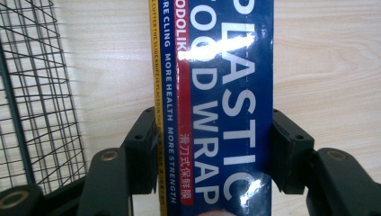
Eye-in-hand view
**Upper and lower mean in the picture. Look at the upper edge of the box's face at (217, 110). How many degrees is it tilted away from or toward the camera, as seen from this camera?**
4° toward

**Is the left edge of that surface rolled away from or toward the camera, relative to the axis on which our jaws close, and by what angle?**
7° toward

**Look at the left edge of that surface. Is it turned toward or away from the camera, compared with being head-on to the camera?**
toward

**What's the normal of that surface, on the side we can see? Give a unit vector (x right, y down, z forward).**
x=0.12, y=0.05, z=-0.99

